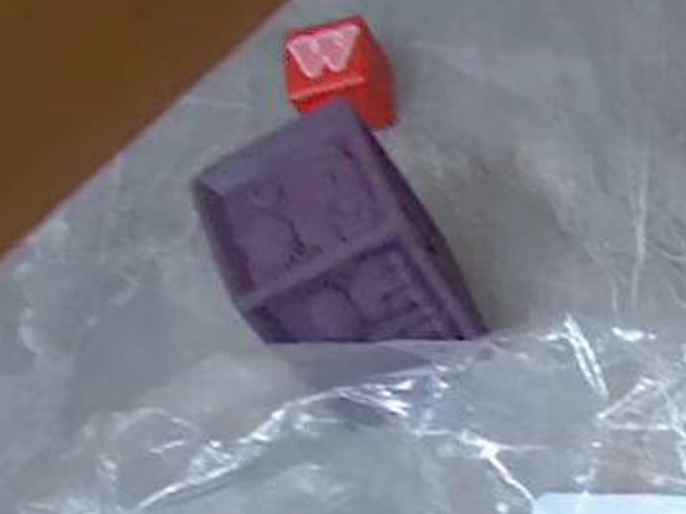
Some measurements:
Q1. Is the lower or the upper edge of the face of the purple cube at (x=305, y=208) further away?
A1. Upper

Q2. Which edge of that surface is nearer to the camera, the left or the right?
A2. Right

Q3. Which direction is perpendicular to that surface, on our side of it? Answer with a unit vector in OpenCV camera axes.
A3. x=-0.49, y=-0.58, z=-0.65

